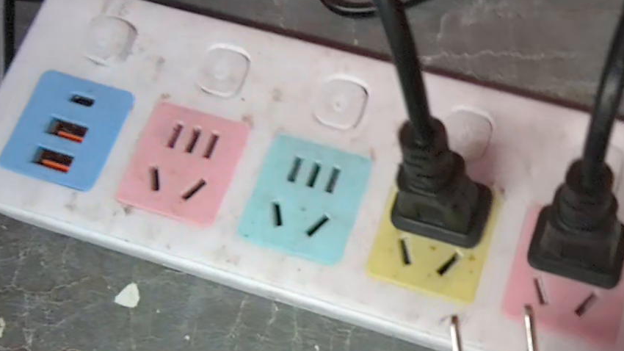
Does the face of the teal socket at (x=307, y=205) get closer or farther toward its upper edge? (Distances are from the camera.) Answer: farther
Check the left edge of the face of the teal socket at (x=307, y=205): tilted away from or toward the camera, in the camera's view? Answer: away
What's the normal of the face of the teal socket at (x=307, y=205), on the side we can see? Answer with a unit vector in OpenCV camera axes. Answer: (-0.40, -0.40, -0.83)
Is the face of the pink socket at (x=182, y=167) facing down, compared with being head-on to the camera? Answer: no
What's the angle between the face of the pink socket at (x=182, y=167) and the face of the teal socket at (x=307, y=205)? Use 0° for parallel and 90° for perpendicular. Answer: 0°
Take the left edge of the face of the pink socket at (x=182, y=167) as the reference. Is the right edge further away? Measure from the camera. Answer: no
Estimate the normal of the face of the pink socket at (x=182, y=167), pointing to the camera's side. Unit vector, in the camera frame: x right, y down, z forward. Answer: (-0.40, -0.40, -0.82)
